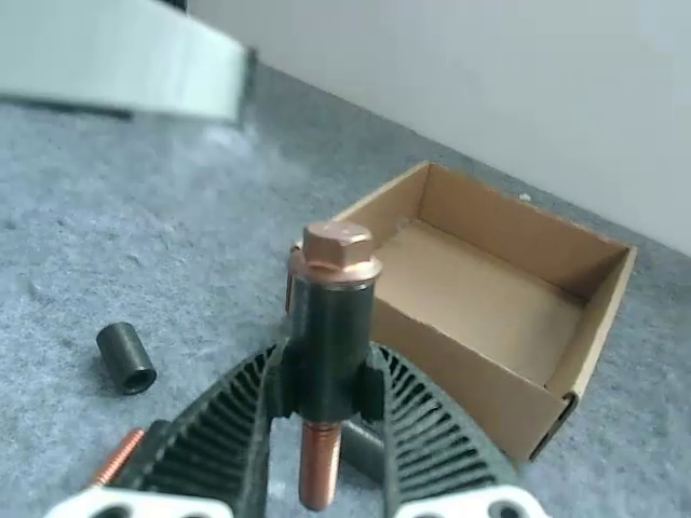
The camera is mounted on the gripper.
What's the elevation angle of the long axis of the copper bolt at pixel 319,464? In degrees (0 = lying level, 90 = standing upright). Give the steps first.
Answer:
Ends: lower 317,509; upper 322,421
Axis, upper to lower (right, down, forward): (-0.06, 0.93, 0.36)
Up: (0.13, -0.78, -0.61)
Result: 73 deg
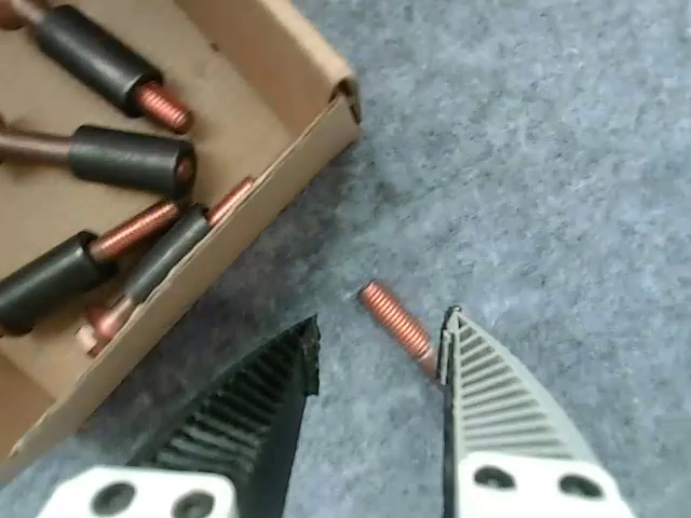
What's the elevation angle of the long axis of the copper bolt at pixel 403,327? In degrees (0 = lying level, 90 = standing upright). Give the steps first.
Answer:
Ends: upper 365,285; lower 442,370
Axis, lower to upper (right, down, forward): (-0.67, -0.74, 0.04)
Up: (-0.08, 0.09, -0.99)
Result: 3 deg
